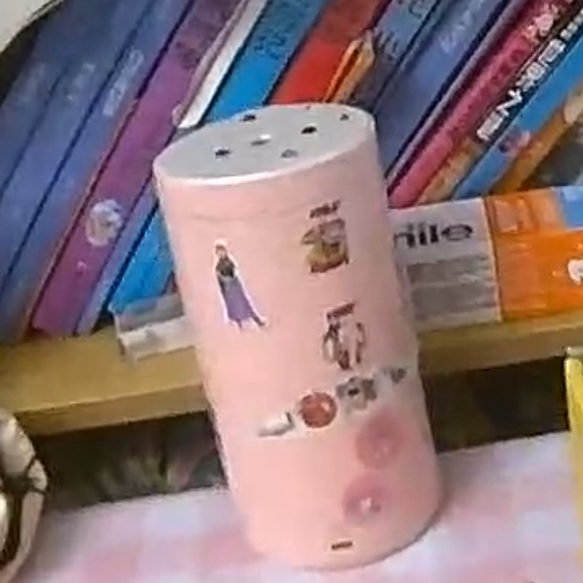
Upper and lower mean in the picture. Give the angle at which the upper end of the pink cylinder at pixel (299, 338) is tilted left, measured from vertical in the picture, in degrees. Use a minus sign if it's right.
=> 12
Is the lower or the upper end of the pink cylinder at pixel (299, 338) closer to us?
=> Upper
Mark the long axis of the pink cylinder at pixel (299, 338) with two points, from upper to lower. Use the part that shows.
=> (252, 109) and (353, 565)
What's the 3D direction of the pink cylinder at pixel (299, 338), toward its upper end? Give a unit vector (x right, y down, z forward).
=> [-0.20, -0.90, -0.38]
